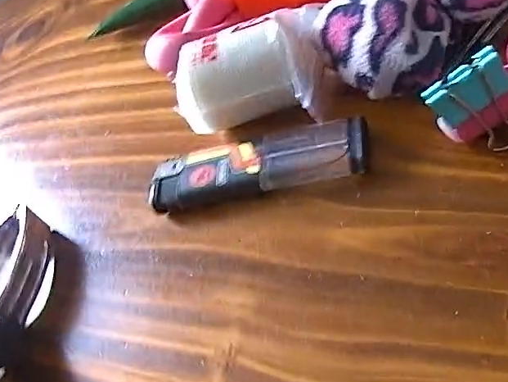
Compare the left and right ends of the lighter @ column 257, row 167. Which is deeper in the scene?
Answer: the left end
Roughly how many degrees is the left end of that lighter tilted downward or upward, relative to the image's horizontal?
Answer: downward by 14°
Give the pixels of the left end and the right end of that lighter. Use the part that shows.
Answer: column 147, row 196 and column 369, row 143
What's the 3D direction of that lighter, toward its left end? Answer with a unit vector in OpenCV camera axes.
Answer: (-0.93, 0.20, 0.30)
